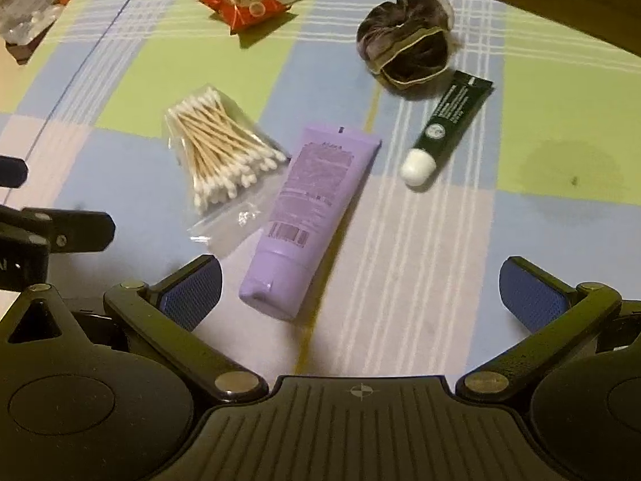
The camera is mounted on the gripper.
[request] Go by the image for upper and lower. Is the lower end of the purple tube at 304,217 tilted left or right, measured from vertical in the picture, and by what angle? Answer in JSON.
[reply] {"direction": "left", "degrees": 25}
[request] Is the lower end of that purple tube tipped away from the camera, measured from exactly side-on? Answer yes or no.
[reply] No
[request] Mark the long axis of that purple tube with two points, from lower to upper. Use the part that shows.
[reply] 261,312 and 349,123
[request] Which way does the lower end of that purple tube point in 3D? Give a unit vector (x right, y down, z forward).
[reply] [-0.35, 0.83, -0.44]
